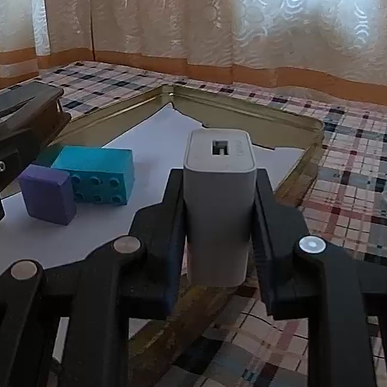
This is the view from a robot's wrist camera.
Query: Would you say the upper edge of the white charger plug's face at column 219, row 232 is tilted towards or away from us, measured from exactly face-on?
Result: towards
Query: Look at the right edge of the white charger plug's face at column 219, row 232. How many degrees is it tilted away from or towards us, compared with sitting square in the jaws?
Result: towards by 1°
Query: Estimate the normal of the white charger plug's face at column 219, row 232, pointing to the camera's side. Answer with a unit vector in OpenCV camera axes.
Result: x=-0.07, y=0.50, z=-0.87
